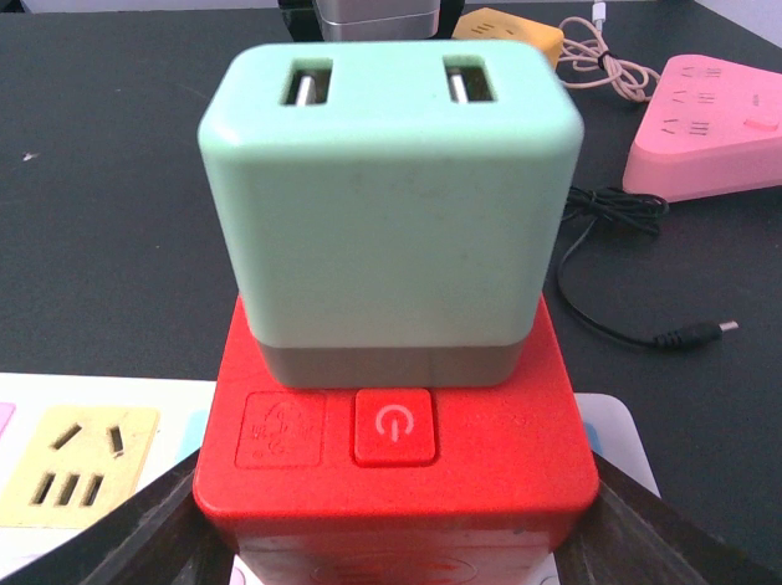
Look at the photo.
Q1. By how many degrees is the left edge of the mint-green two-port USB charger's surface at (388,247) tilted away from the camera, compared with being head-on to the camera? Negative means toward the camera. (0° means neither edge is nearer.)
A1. -2

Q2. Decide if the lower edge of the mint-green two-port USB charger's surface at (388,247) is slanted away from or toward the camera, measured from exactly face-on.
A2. Away from the camera

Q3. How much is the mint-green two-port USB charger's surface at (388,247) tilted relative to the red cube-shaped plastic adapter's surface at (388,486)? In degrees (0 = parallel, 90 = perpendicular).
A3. 87 degrees

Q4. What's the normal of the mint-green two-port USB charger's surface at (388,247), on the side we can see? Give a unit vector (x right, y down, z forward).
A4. [0.03, 0.69, -0.72]

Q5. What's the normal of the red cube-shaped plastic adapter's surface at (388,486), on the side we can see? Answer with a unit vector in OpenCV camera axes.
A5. [0.00, -0.68, -0.73]

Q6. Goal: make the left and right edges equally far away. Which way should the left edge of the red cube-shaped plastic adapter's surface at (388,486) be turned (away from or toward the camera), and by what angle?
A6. 0 degrees

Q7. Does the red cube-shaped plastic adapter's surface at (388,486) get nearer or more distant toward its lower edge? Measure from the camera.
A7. Nearer

